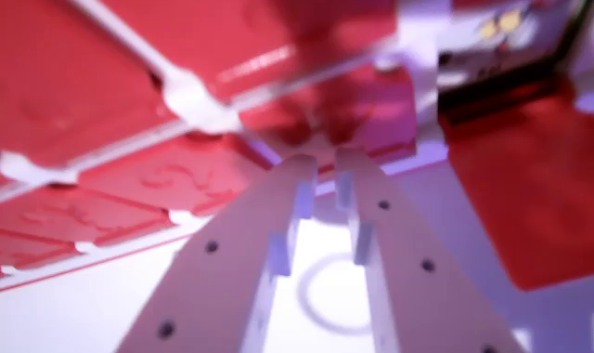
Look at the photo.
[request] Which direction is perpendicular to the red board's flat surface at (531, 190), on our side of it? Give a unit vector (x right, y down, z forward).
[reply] (-0.34, -0.41, -0.84)
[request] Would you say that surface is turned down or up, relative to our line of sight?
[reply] Up.
